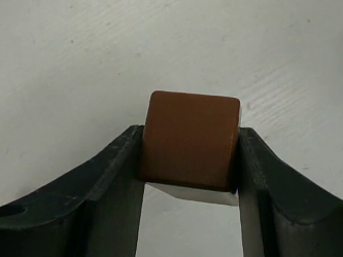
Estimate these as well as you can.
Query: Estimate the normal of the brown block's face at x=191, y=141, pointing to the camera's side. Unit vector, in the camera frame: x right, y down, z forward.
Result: x=-0.20, y=-0.15, z=-0.97
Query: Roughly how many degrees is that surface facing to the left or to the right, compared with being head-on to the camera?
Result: to the left by 9 degrees
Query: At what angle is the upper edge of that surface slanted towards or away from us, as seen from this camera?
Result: away from us by 7 degrees
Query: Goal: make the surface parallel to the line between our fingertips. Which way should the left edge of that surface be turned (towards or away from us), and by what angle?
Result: turn it towards us by 7 degrees
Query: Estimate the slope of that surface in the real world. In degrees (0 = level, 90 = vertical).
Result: 25 degrees
